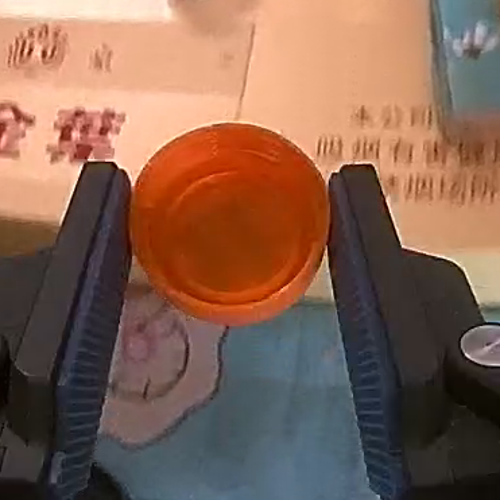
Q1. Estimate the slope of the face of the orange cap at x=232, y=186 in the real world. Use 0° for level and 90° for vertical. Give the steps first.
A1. Normal (right, down, forward): [-0.10, -0.19, -0.98]
Up: [-0.12, -0.45, -0.88]
Result: 16°

